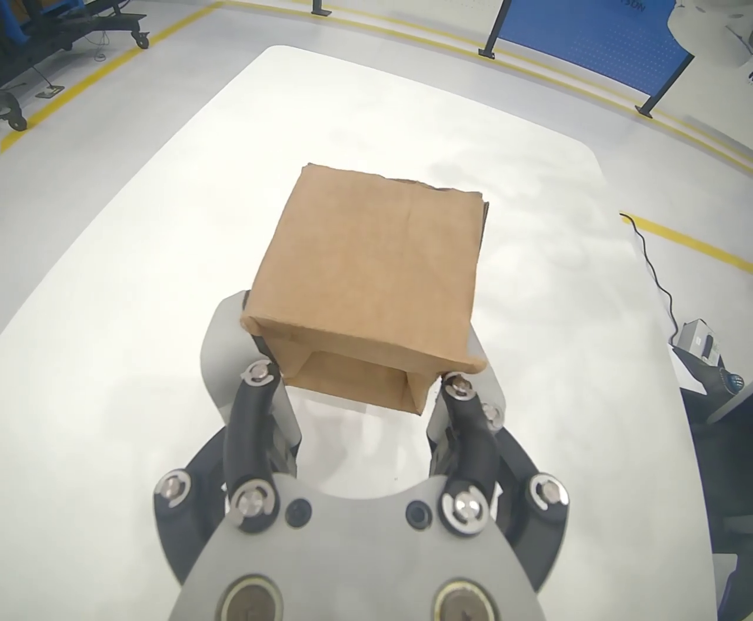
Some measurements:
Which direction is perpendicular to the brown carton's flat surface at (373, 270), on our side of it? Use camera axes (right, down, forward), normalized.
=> x=0.09, y=-0.45, z=-0.89
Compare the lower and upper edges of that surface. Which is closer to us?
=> Lower.
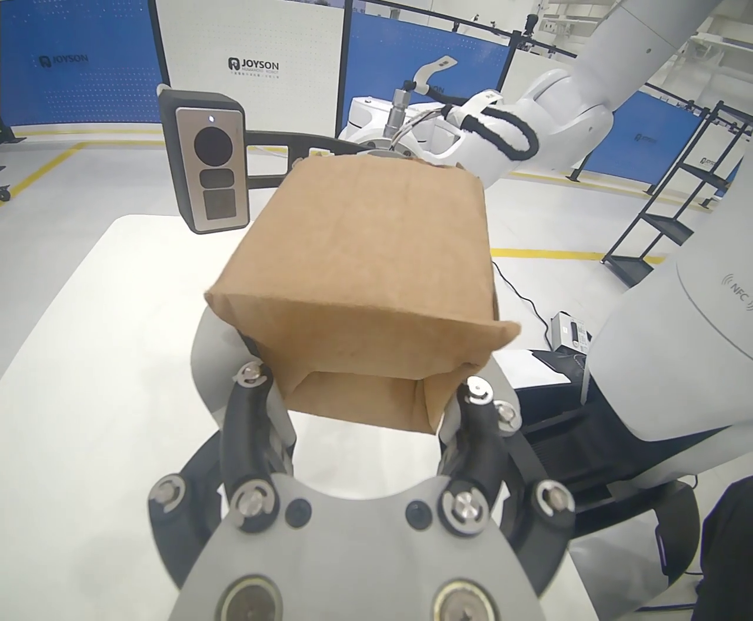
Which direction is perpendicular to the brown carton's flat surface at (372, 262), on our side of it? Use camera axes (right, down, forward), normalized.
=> x=0.06, y=-0.60, z=-0.80
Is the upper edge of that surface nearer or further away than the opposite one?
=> Further away.
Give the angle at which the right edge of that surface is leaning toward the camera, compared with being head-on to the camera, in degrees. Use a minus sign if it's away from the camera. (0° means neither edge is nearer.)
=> -4
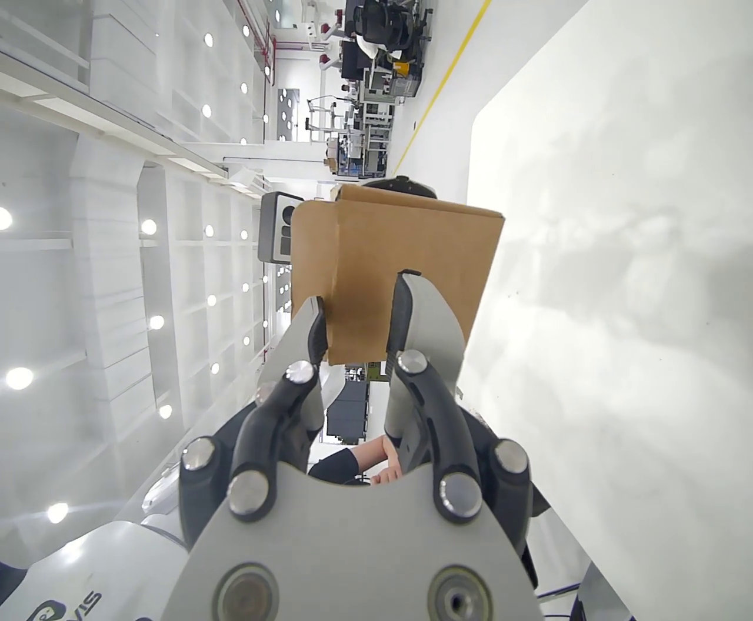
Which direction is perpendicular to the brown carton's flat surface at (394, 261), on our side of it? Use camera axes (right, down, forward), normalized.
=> x=0.28, y=0.34, z=-0.90
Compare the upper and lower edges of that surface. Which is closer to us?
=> Upper.
